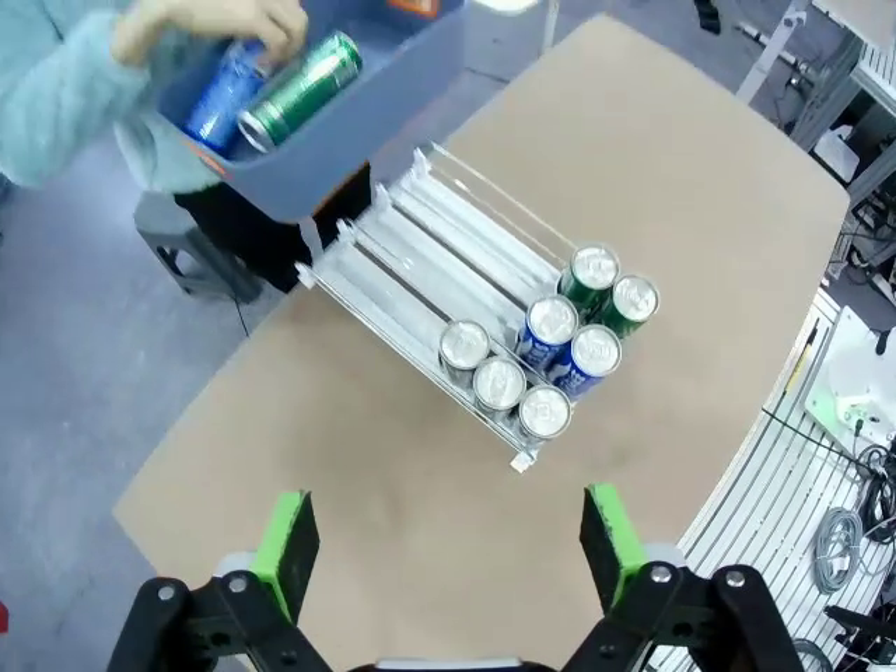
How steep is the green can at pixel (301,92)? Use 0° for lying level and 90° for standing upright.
1 degree.

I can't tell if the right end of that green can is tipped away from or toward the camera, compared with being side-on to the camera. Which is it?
Away from the camera.

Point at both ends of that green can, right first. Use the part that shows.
(357,46) and (248,140)

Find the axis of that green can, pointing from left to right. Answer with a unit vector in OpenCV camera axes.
[0.62, -0.76, 0.22]

